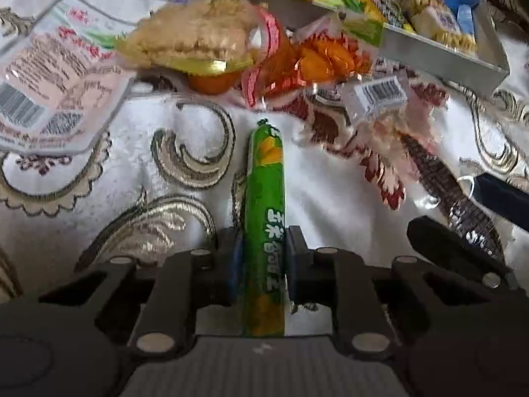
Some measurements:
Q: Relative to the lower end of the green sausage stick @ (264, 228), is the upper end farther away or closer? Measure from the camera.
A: farther away
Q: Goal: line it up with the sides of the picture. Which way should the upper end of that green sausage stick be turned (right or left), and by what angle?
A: 0 degrees
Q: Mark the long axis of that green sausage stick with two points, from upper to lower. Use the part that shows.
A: (263, 119) and (265, 336)
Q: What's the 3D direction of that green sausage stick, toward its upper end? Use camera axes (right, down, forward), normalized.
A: x=-0.01, y=-0.83, z=0.56
